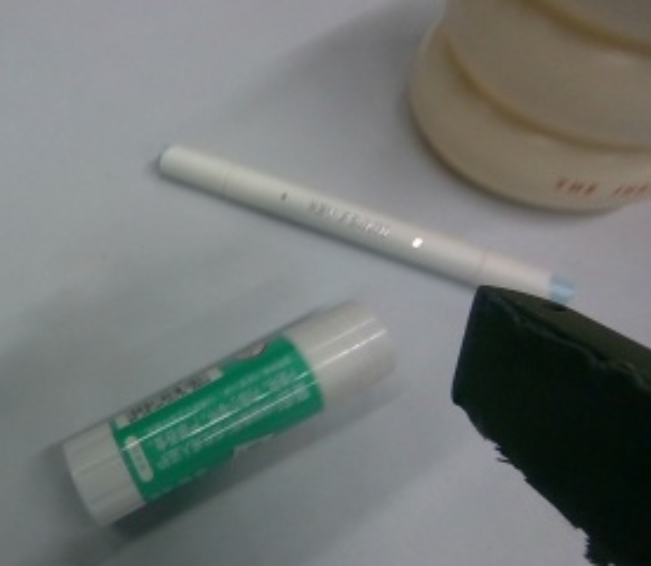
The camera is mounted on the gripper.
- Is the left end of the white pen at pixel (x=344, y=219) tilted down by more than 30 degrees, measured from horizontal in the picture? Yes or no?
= no
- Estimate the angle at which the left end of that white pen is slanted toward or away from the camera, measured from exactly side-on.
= toward by 1 degree
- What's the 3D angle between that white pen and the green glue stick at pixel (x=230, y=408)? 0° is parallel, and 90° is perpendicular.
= 54 degrees
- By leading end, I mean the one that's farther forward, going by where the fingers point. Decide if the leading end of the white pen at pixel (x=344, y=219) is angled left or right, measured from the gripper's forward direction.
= left
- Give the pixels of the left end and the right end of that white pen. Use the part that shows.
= (x=160, y=157) and (x=571, y=296)
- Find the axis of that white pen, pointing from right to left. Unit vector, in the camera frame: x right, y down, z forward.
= x=-0.93, y=-0.36, z=-0.03
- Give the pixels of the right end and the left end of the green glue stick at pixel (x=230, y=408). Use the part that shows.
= (x=382, y=323) and (x=78, y=491)
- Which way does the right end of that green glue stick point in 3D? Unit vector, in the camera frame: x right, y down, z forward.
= x=0.80, y=-0.44, z=0.41
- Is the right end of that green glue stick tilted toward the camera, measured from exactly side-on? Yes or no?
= no
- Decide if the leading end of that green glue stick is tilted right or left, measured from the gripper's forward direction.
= right
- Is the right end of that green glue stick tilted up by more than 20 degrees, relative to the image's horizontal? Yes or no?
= yes
